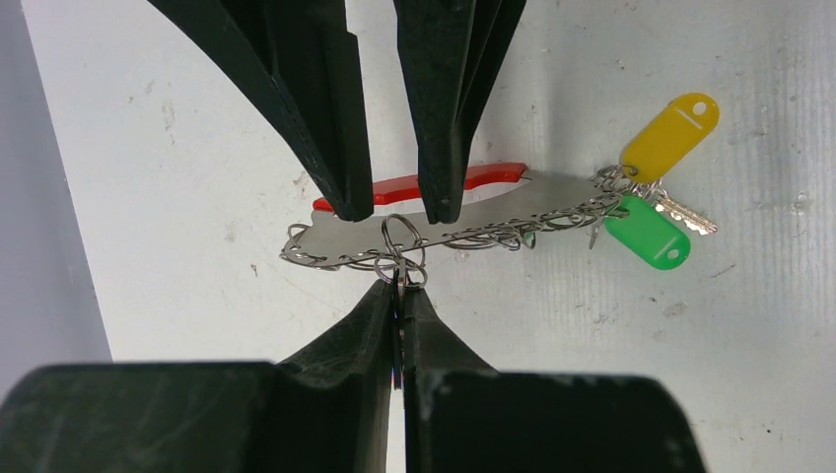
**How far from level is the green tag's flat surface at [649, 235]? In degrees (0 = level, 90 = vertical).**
6 deg

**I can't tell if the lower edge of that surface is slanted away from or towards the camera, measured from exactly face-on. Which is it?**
Away from the camera

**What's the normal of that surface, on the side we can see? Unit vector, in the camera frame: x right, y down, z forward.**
[-0.35, 0.23, -0.91]

